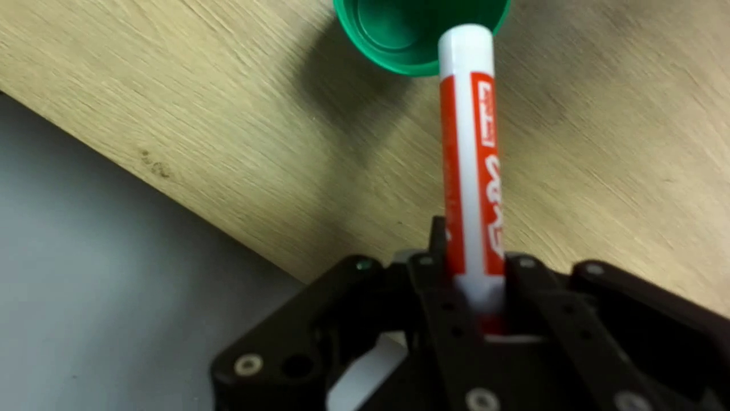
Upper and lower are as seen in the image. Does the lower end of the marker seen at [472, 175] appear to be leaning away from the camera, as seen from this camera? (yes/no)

no

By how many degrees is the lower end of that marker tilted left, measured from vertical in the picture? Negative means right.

-3

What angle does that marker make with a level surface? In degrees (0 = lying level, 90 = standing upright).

25 deg

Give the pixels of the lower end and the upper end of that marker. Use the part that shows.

[479, 319] and [465, 24]

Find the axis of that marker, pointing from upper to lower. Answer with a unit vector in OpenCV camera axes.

[0.02, 0.99, -0.12]

